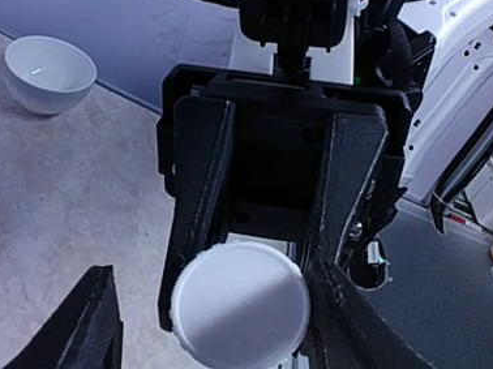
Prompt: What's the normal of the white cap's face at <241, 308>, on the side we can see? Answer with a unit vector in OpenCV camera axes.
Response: (0.05, -0.27, -0.96)

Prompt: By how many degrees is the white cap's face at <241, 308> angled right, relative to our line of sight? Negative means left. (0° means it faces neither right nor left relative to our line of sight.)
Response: 3

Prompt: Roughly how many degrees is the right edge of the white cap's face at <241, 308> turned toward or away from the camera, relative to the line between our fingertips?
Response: toward the camera by 1°

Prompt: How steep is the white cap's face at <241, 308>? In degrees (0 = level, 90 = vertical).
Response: 39°

